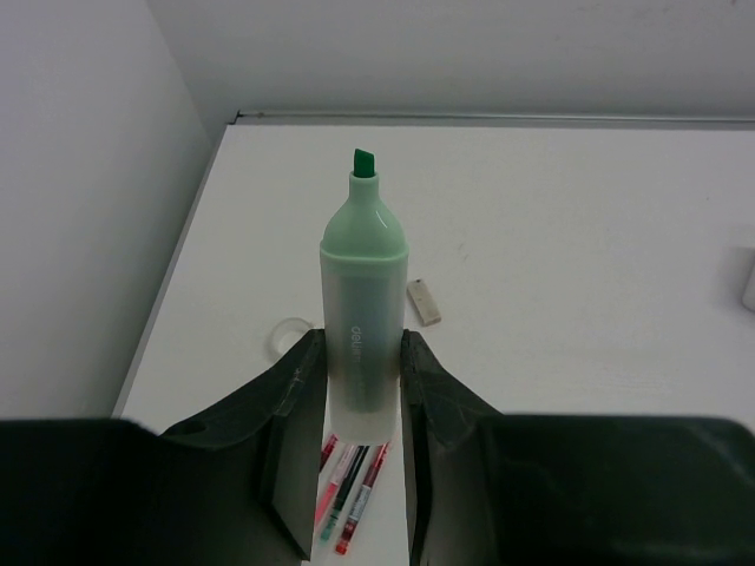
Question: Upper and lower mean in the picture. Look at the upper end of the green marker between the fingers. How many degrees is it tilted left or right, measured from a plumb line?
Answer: 11° right

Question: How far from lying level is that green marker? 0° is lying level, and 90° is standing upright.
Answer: 63°

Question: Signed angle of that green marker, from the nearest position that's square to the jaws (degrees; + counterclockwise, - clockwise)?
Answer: -2

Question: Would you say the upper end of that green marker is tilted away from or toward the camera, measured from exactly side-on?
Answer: toward

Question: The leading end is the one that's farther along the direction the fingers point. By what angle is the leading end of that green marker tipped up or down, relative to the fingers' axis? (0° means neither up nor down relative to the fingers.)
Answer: 71° up

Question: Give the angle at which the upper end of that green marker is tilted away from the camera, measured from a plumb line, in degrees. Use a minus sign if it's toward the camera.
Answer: 25

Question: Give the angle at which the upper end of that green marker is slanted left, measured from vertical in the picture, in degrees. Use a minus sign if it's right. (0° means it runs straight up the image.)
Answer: 0

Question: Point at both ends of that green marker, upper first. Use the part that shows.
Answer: (362, 150) and (362, 444)

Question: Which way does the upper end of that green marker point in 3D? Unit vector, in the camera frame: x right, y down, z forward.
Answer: (0.02, -0.86, -0.52)

